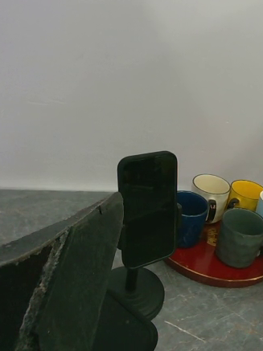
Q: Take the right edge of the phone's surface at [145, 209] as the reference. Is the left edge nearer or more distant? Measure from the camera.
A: Nearer.
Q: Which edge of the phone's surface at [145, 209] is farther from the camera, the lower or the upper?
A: The lower edge.
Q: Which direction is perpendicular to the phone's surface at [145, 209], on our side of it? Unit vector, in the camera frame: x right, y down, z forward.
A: (0.37, 0.33, -0.87)
